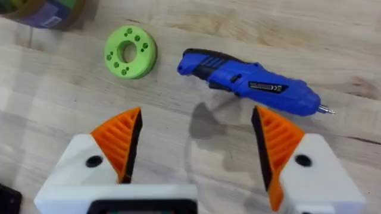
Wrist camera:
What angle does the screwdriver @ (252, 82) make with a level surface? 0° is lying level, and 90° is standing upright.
10 degrees.
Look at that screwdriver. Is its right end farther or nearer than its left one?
Nearer.
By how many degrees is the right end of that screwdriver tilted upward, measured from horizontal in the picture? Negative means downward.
-21
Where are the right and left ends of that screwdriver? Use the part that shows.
(334, 114) and (181, 55)
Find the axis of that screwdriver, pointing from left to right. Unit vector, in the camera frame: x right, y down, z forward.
[0.84, 0.41, -0.36]
